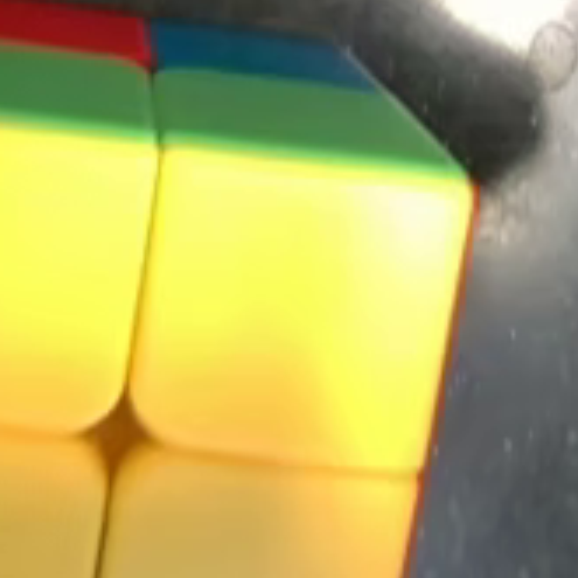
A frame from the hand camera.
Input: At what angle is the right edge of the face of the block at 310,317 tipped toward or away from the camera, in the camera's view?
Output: away by 10 degrees
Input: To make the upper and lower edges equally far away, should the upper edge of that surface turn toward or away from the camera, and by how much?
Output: turn it away from the camera by 25 degrees
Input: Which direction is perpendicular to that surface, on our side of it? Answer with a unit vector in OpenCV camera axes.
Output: [0.14, 0.39, -0.91]
